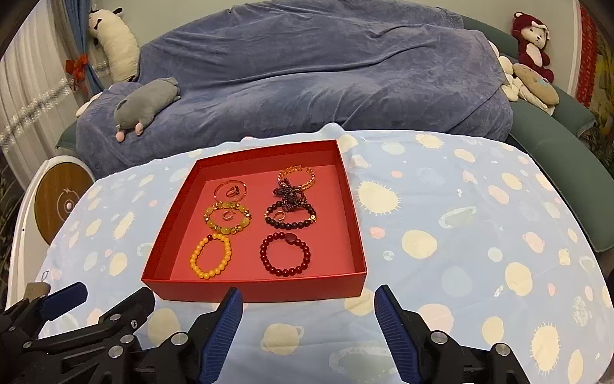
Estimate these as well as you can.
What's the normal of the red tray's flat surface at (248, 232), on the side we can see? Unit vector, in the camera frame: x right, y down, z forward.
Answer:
[-0.10, -0.76, -0.64]
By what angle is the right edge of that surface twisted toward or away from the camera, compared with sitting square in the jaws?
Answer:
6 degrees toward.
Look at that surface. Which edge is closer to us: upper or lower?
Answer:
Lower.
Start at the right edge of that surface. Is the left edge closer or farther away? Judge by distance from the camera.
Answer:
Farther away.
